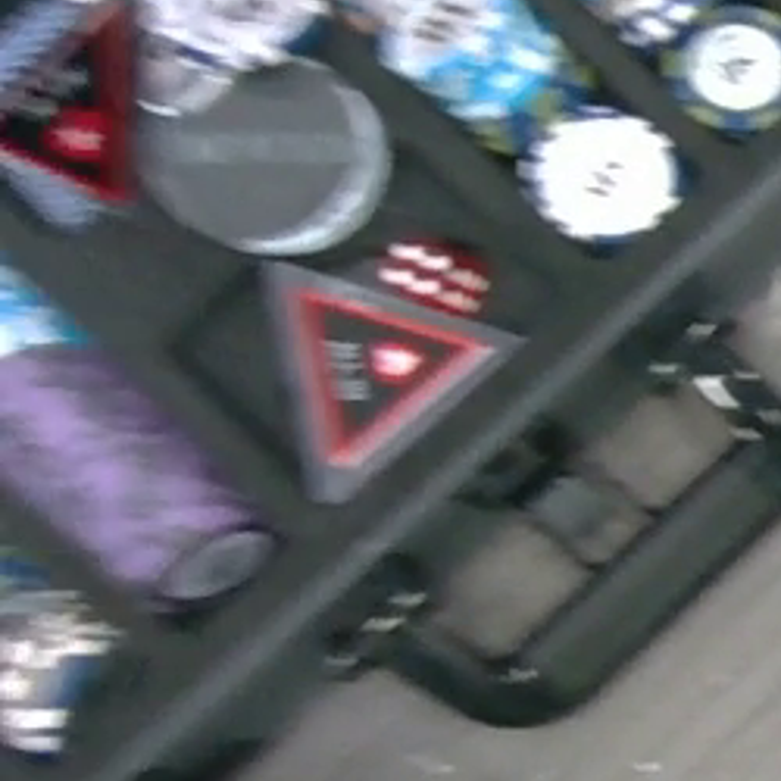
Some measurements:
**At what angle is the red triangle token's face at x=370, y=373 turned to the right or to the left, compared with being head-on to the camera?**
To the left by 29 deg

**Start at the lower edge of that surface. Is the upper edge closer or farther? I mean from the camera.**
Farther

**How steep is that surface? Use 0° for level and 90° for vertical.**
1 deg

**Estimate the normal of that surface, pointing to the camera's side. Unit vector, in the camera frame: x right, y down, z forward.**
x=-0.47, y=-0.23, z=-0.85

